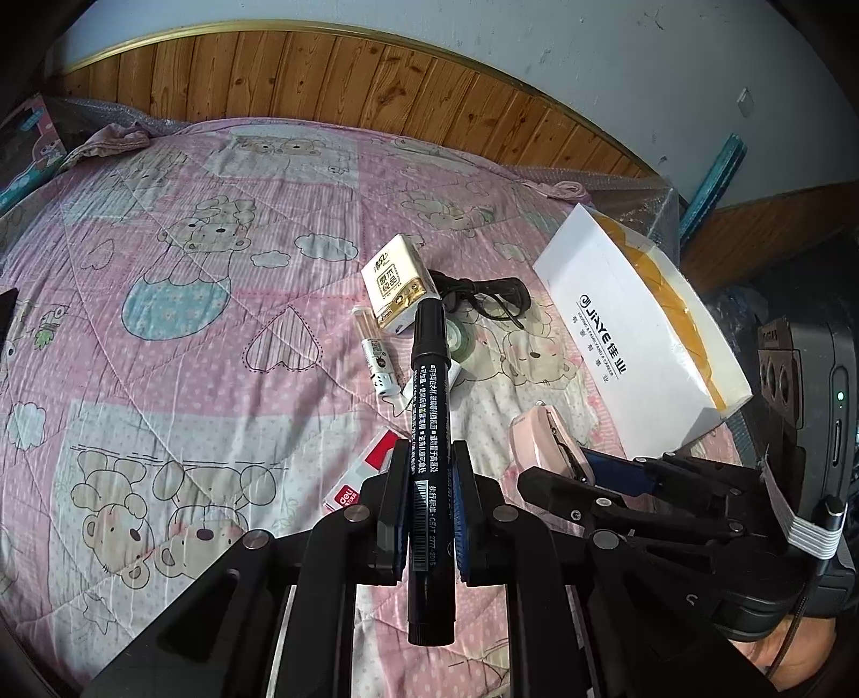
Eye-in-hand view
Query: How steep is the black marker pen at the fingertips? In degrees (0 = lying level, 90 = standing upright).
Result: 0 degrees.
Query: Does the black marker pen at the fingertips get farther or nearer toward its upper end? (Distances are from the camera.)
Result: Farther.
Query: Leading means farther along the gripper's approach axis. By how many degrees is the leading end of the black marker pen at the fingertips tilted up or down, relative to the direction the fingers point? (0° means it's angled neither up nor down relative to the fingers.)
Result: Up by 39 degrees.
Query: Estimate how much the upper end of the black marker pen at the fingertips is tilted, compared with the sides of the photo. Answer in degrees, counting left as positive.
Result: 0
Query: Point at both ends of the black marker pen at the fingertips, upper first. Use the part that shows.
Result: (429, 296) and (432, 646)
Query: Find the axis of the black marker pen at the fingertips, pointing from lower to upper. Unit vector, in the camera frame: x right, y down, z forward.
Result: [0.00, -0.79, 0.61]
